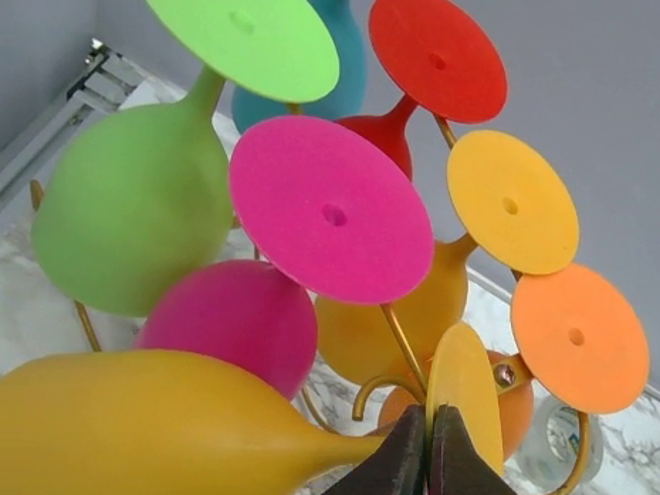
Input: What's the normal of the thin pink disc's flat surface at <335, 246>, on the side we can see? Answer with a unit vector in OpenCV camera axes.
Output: (0.39, -0.50, -0.77)
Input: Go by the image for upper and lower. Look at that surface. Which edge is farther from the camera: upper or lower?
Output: upper
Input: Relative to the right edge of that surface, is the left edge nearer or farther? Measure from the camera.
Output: nearer
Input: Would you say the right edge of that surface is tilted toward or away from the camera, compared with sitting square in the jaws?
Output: away
